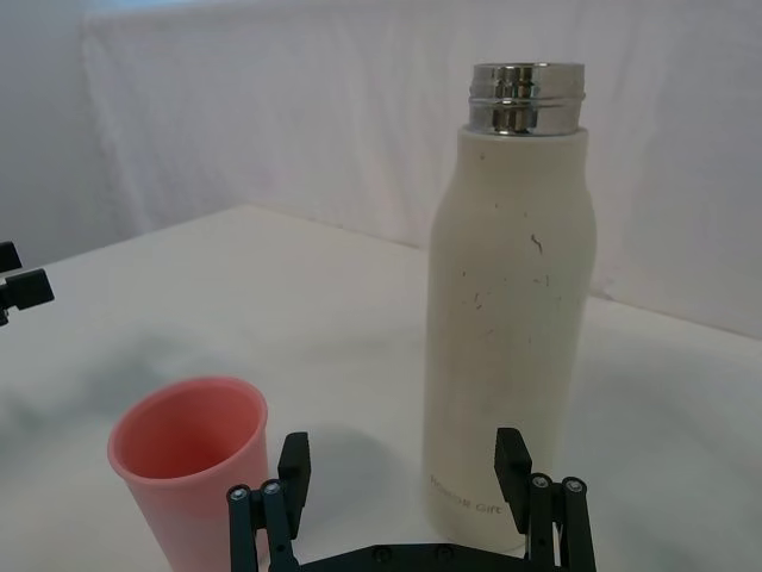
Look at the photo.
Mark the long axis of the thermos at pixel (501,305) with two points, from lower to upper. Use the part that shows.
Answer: (453,541) and (548,62)
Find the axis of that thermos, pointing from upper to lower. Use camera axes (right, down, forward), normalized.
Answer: (-0.07, 0.91, 0.41)
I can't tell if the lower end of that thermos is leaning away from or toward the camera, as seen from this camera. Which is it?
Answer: away from the camera
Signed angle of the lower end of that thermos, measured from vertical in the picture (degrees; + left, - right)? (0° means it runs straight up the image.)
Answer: 11
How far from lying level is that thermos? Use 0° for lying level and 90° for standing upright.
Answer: 83°
